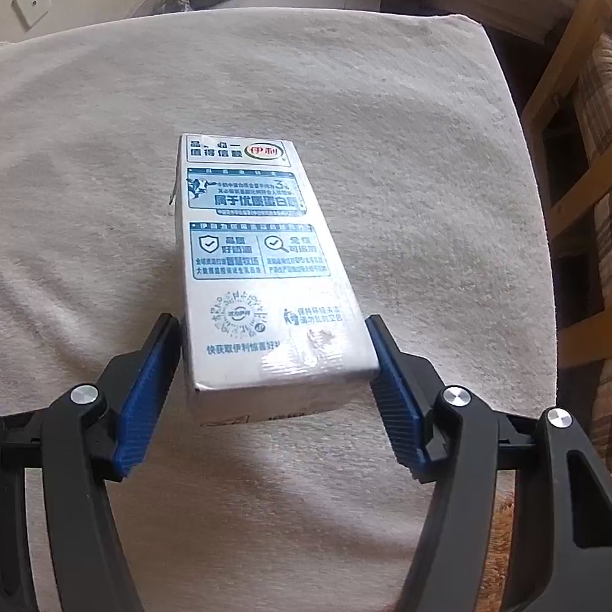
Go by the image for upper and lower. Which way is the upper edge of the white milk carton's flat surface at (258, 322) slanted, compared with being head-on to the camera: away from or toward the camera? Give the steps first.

Normal (right, down, forward): (0.26, -0.49, -0.83)
Result: away from the camera

